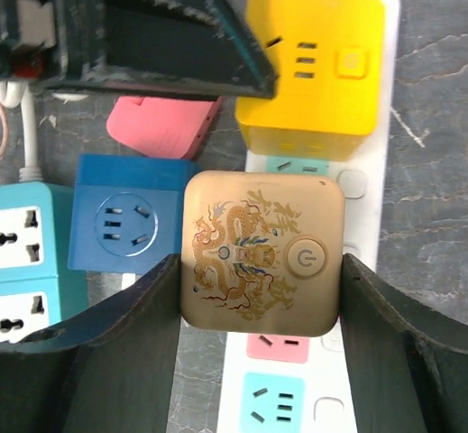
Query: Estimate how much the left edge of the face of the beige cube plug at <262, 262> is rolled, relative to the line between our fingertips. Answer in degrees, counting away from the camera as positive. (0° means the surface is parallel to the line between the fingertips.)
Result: 3
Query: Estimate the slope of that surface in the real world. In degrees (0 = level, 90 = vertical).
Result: 1 degree
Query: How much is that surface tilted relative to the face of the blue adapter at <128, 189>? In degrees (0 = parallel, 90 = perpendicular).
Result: 1 degree
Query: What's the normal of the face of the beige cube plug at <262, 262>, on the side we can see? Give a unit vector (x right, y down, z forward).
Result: x=-0.13, y=-0.03, z=-0.99
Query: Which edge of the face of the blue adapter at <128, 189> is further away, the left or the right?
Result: The left edge
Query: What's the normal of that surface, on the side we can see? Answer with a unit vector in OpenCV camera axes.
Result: x=-0.12, y=-0.05, z=-0.99
